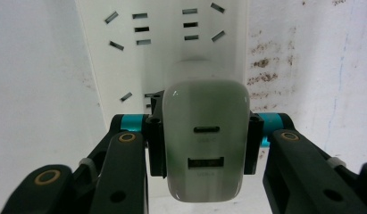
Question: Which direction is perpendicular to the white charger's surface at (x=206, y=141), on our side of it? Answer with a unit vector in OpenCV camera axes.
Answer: (0.04, 0.30, -0.95)

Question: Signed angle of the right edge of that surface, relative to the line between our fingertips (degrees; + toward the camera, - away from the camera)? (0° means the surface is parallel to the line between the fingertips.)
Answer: 0

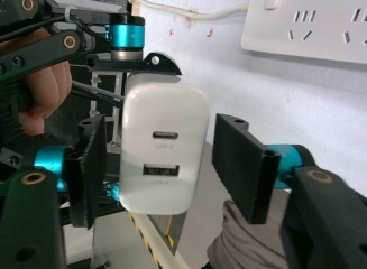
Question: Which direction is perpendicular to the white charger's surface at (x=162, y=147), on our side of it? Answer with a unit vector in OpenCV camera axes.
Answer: (0.14, 0.46, -0.88)

